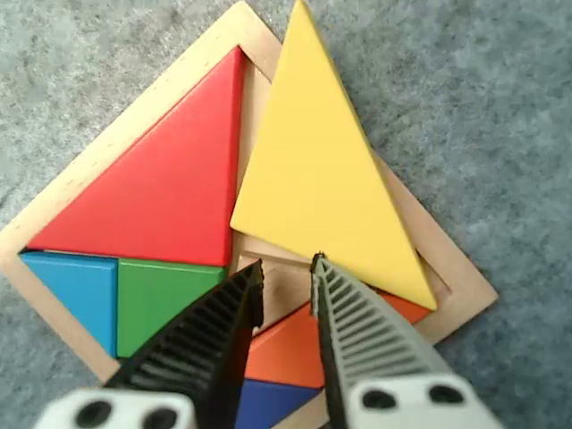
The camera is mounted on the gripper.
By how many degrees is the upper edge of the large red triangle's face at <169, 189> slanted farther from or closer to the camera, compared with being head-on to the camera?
4° closer to the camera

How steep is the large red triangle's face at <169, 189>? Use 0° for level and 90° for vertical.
1°

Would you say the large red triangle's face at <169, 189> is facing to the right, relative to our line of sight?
no

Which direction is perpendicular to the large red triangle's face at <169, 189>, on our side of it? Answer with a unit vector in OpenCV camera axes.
[-0.11, 0.12, -0.99]

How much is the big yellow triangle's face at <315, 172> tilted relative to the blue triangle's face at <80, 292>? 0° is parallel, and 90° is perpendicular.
3°

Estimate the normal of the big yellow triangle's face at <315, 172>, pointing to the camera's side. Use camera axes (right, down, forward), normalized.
[-0.18, 0.18, -0.97]

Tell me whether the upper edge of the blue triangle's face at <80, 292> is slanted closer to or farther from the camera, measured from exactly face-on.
closer to the camera

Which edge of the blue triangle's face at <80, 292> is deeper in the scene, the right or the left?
the left edge

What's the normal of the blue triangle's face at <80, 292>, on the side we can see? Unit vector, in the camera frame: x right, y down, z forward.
[-0.13, 0.17, -0.98]

